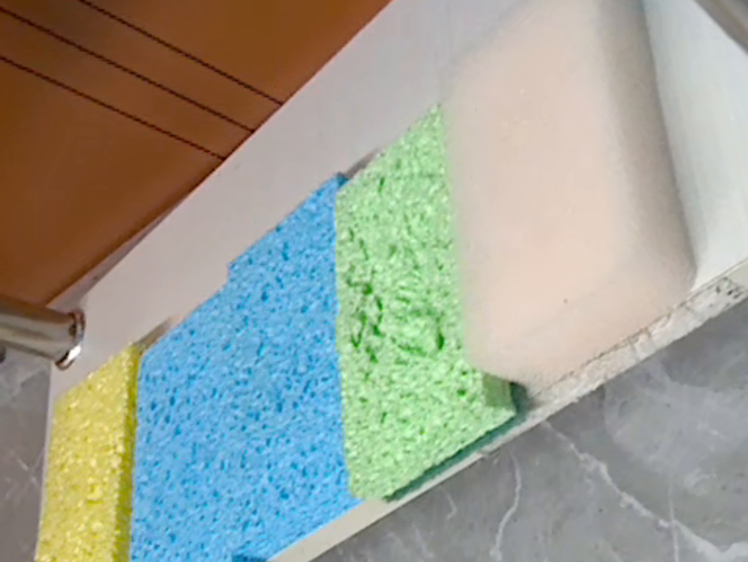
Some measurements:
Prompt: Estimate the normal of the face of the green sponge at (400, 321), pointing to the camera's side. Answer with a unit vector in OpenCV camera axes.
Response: (-0.82, -0.29, -0.50)

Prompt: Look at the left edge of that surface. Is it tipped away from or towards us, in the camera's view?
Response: Away

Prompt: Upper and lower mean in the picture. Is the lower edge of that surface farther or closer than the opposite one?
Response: Closer

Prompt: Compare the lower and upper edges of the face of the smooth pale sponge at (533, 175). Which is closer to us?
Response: Lower

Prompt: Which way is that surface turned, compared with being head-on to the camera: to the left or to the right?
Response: Left

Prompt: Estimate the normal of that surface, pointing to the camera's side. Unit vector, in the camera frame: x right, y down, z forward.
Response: (-0.81, -0.26, -0.53)

